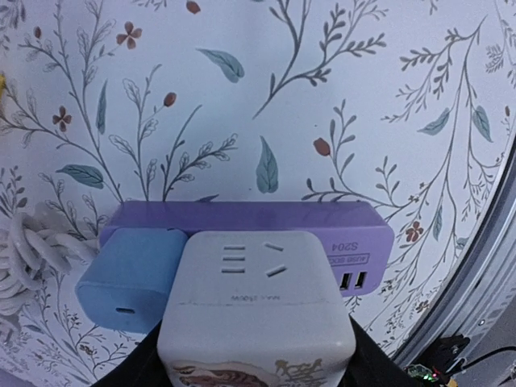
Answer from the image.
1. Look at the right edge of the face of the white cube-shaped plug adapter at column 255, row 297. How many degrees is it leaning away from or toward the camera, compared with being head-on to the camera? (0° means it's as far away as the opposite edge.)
1 degree away
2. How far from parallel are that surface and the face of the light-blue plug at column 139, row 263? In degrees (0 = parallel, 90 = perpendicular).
2 degrees
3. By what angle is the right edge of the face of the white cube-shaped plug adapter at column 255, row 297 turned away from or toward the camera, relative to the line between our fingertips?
0 degrees
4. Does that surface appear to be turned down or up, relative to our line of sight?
Up
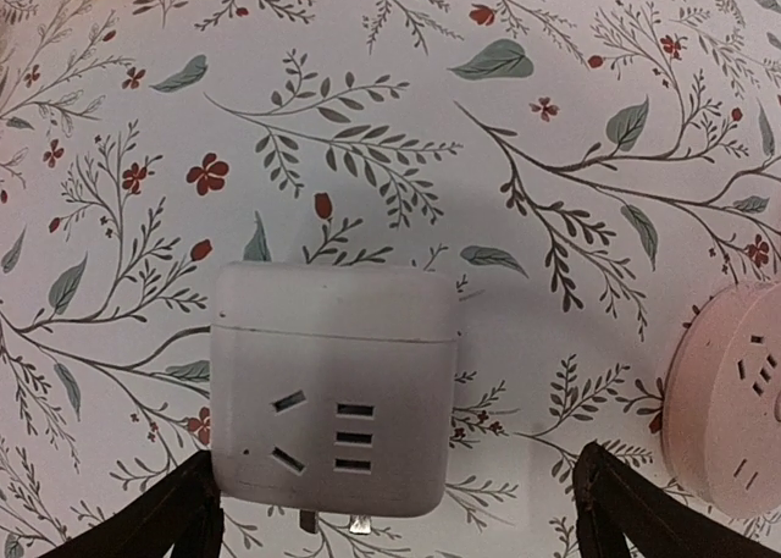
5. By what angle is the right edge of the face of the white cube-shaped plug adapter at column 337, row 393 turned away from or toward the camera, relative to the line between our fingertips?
2 degrees away
